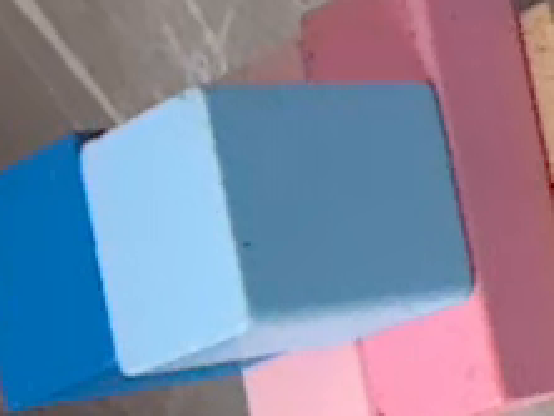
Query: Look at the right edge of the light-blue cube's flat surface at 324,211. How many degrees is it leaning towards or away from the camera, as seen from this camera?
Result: Away by 32°.
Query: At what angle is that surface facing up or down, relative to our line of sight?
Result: Up by 17°.
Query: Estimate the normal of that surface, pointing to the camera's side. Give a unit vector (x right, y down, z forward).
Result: (0.49, -0.26, -0.83)
